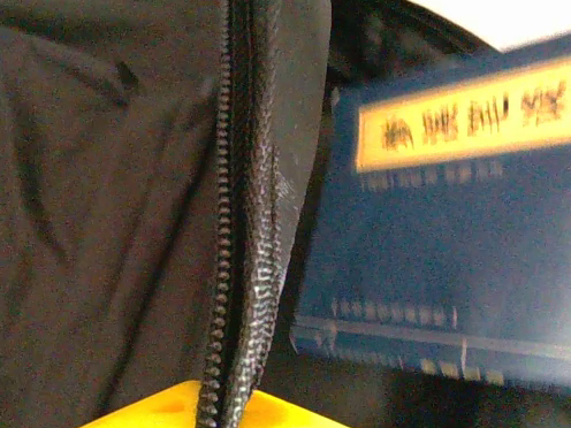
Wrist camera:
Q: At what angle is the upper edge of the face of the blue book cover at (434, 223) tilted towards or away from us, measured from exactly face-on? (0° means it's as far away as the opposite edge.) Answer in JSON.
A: {"direction": "away", "degrees": 15}
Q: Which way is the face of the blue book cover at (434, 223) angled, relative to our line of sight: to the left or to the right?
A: left
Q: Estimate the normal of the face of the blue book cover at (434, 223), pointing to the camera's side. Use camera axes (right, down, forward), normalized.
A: x=-0.61, y=-0.26, z=-0.75
